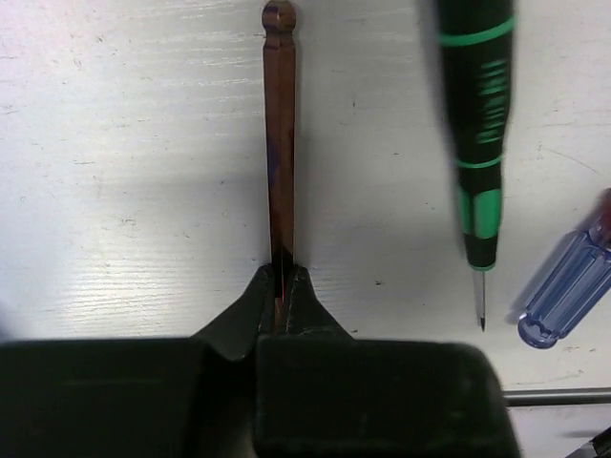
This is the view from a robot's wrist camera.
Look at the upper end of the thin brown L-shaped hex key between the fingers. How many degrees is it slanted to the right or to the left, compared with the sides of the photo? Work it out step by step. Ends: upper (277, 0); lower (282, 311)
Result: 1° left
